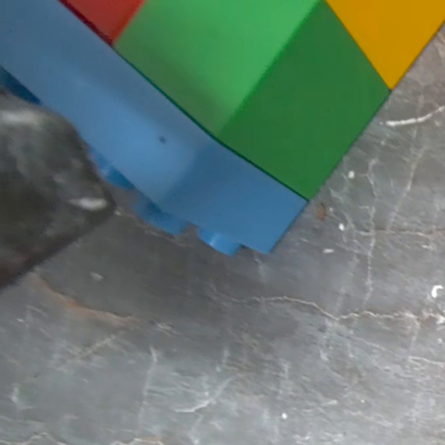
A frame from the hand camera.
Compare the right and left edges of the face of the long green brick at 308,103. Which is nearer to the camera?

the left edge

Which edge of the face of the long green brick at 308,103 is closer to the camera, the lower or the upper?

the upper edge

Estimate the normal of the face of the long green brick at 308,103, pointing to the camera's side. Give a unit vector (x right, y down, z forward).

(0.51, 0.52, -0.68)

